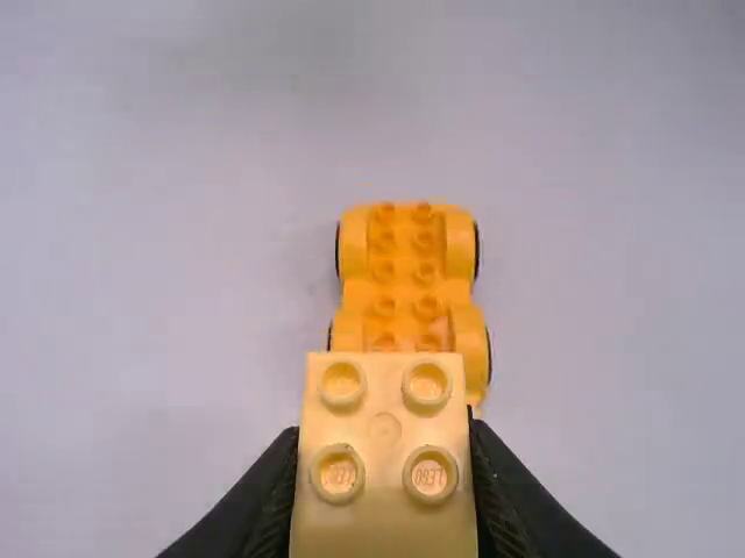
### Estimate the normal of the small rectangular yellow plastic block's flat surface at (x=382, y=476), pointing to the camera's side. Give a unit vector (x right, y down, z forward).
(-0.04, -0.47, -0.88)

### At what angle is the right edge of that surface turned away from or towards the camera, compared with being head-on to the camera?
towards by 1 deg

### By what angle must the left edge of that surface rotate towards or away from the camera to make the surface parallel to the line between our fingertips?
turn it towards the camera by 1 deg

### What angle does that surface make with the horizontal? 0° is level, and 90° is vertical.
4 deg

